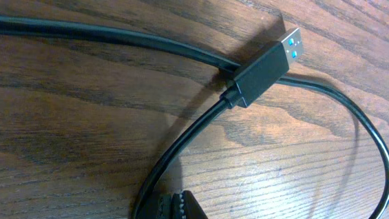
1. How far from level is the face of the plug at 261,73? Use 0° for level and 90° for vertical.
2°
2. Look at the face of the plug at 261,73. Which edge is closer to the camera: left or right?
The left edge
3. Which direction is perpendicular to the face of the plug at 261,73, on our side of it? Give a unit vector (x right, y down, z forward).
[0.52, 0.17, -0.83]
